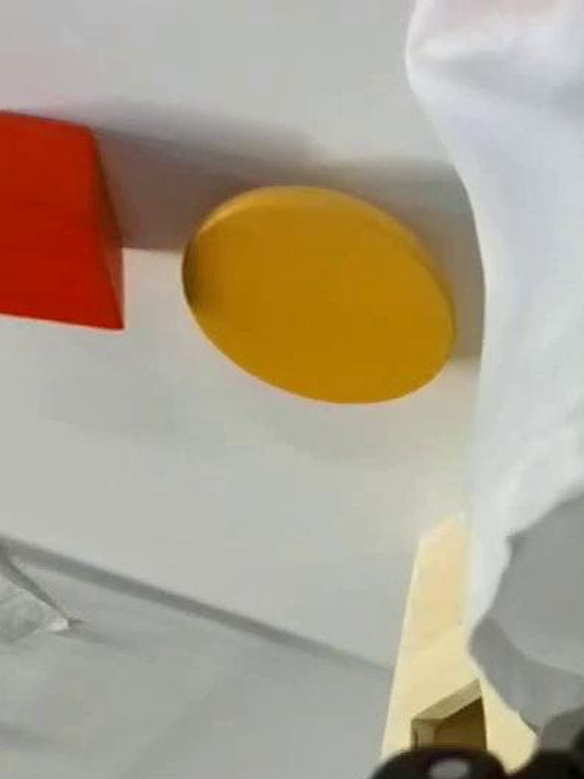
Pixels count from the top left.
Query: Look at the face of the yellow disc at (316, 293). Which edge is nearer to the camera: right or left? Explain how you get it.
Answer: Normal (right, down, forward): x=-0.19, y=0.68, z=-0.71
Result: Right
